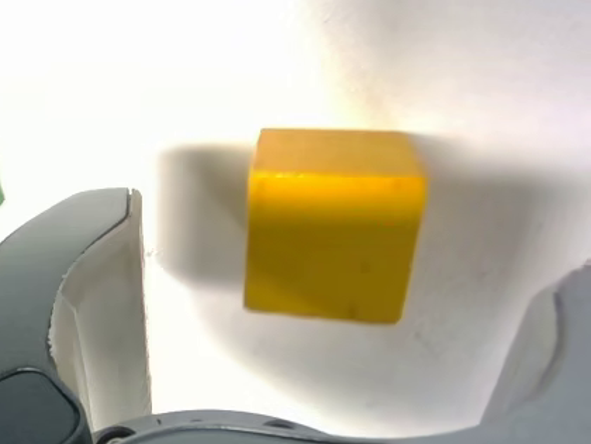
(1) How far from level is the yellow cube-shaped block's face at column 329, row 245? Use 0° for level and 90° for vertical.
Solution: 1°
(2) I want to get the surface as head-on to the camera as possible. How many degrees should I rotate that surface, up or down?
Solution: Turn it 25° up
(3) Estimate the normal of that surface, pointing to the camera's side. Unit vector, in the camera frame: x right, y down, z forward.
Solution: [-0.02, 0.39, -0.92]
